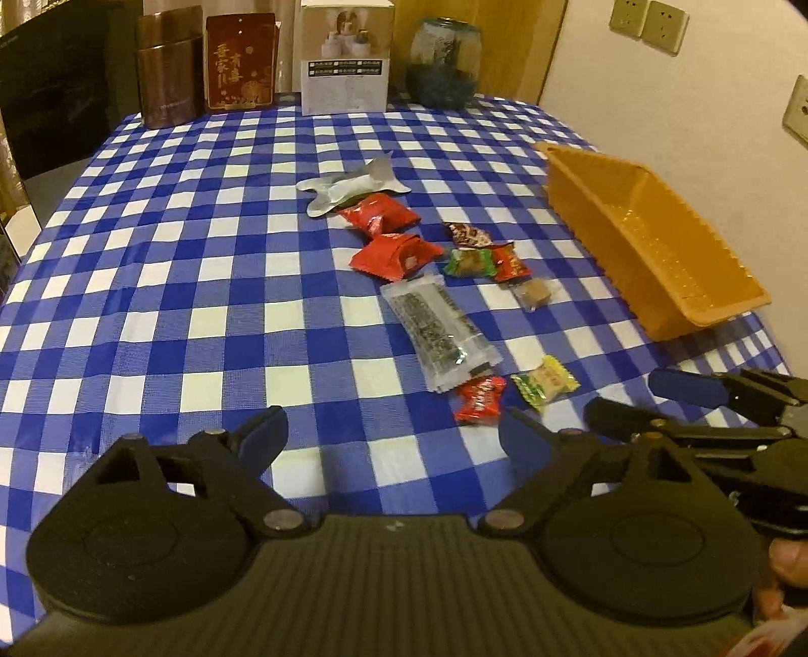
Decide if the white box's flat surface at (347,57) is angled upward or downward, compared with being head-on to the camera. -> down
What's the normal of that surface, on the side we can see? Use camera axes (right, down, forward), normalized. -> x=0.23, y=0.78, z=-0.58
